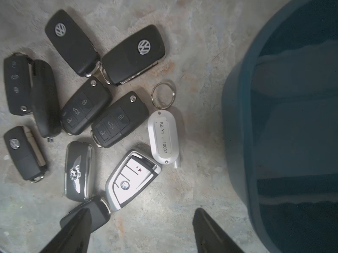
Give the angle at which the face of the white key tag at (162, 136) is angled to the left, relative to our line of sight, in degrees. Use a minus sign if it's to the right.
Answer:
0
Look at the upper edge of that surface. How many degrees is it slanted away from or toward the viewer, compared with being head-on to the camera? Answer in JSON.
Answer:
{"direction": "toward", "degrees": 4}
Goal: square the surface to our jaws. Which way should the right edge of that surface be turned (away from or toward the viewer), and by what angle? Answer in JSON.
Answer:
{"turn": "away", "degrees": 8}
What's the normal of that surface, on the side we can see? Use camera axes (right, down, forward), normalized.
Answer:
[0.04, 0.01, -1.00]
